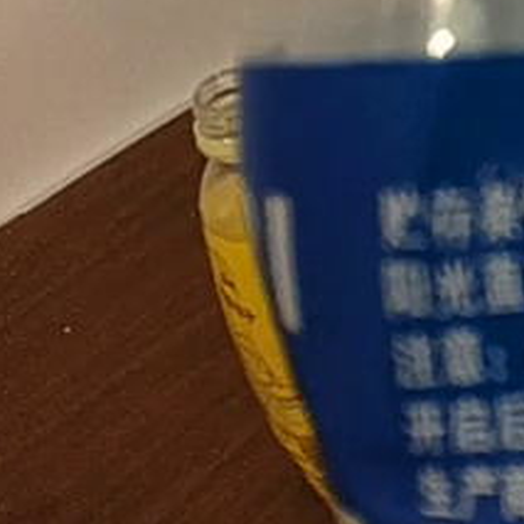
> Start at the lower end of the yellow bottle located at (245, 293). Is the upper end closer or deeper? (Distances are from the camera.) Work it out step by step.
Ends: upper (198, 76); lower (316, 504)
Axis, lower to upper (right, down, forward): [-0.19, -0.80, -0.57]
Result: Closer
